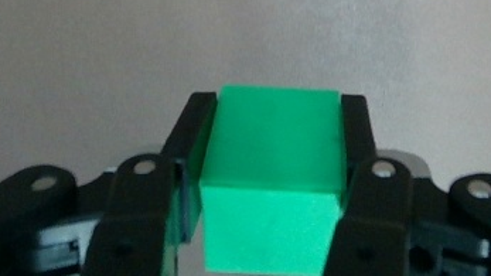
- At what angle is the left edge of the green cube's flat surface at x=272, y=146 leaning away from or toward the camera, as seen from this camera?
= 3 deg toward
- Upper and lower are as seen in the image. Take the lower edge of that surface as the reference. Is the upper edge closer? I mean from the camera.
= no
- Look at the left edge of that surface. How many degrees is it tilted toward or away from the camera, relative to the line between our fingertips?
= 5 deg toward
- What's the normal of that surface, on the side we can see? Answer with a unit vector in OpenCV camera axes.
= (0.01, -0.71, -0.71)
